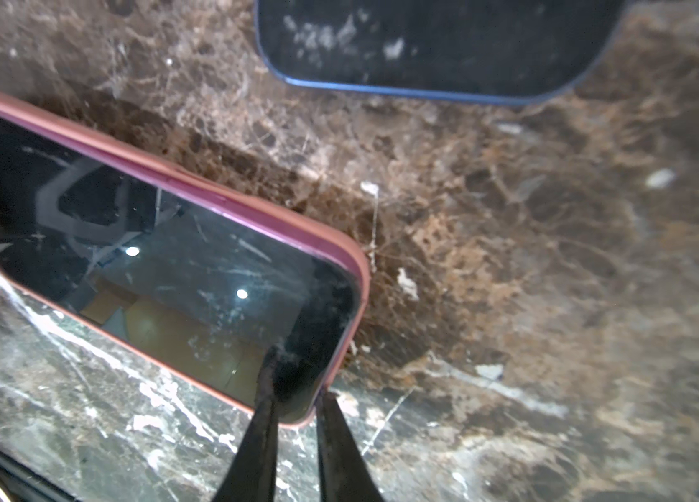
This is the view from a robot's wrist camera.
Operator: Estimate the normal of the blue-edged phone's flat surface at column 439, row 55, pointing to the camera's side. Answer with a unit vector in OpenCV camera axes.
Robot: (-0.11, 0.35, -0.93)
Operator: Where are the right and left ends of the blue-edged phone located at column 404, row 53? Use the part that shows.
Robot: column 598, row 64 and column 255, row 45
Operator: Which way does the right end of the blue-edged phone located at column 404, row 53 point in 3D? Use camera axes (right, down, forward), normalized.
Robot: (0.98, 0.20, -0.04)
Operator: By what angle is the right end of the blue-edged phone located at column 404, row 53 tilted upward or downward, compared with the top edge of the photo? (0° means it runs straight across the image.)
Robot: 3 deg downward
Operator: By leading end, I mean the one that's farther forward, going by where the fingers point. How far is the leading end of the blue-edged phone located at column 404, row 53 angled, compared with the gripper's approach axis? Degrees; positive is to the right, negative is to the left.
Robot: -73
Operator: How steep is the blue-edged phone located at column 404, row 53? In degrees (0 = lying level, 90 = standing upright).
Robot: 0 deg
